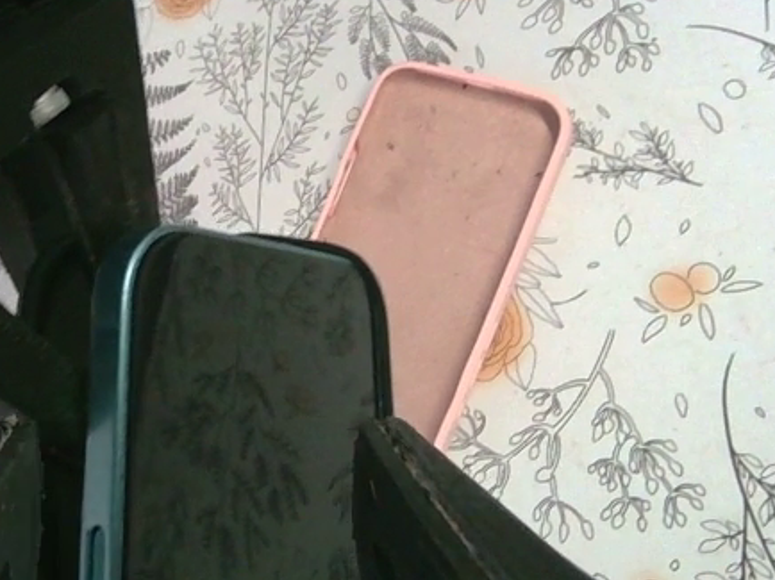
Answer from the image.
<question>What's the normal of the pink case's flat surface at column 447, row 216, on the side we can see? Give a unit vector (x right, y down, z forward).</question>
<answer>x=-0.33, y=-0.10, z=-0.94</answer>
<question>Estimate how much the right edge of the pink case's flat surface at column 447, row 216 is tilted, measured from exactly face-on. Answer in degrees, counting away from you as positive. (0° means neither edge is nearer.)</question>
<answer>-16</answer>
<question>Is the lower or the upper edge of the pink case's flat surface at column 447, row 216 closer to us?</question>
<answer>The lower edge.</answer>
